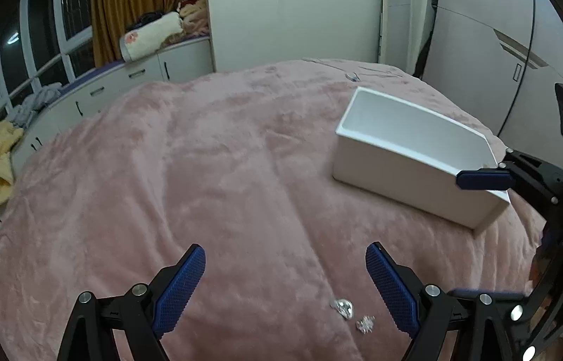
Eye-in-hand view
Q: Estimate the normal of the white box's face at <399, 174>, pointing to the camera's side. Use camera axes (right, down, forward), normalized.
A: x=-0.44, y=0.74, z=-0.51
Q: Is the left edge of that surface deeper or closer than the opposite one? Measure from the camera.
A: Deeper.
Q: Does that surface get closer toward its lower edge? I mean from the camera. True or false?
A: False.
